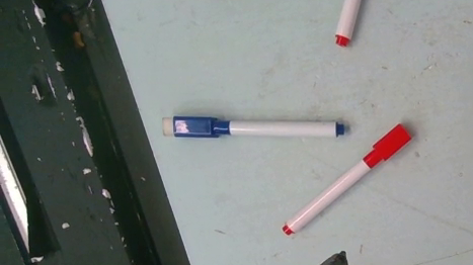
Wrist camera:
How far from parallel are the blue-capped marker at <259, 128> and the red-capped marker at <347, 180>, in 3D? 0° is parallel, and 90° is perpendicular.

41°

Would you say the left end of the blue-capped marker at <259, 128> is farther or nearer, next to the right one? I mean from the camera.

Farther

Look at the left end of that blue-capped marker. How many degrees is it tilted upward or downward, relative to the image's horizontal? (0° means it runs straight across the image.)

1° upward

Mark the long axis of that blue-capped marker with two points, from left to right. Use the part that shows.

<163, 126> and <344, 130>

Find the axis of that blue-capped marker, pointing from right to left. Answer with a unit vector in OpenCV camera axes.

x=-0.96, y=0.02, z=0.27

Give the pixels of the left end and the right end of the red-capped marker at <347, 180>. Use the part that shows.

<285, 233> and <407, 130>

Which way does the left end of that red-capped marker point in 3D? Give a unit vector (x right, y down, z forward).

x=-0.69, y=0.66, z=0.28

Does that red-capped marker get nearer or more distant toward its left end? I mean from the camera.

More distant

